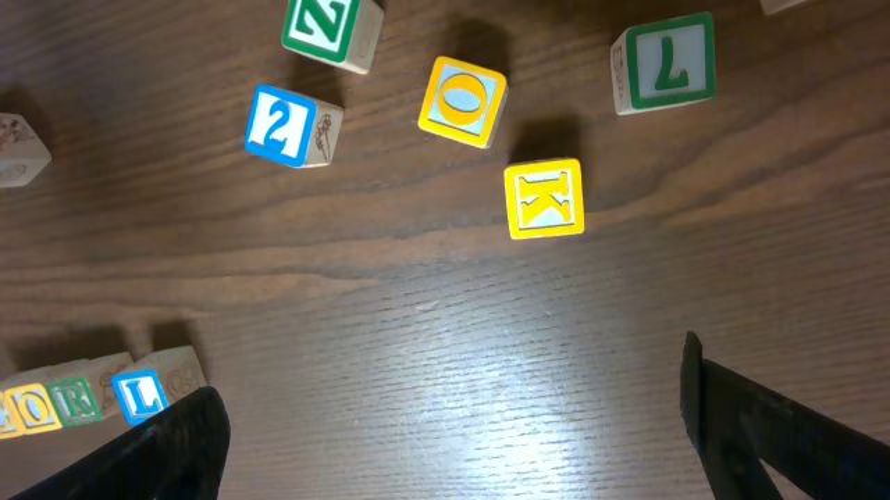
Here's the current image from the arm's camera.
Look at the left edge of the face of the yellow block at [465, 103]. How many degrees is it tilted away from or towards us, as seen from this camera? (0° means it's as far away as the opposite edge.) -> 7° away
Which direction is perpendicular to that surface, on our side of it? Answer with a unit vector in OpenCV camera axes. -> x=-0.17, y=0.22, z=-0.96
